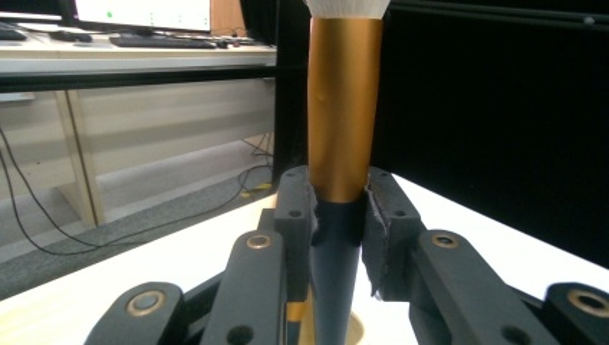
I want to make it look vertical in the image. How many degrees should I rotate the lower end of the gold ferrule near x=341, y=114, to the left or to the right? Turn it 2 degrees to the right.
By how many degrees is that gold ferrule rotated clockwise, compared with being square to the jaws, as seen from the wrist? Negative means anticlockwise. 0
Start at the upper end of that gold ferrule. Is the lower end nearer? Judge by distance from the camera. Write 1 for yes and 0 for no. 0
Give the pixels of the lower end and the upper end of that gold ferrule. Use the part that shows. x=337, y=202 and x=345, y=18
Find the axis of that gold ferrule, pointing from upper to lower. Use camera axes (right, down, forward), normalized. x=0.00, y=0.93, z=0.36
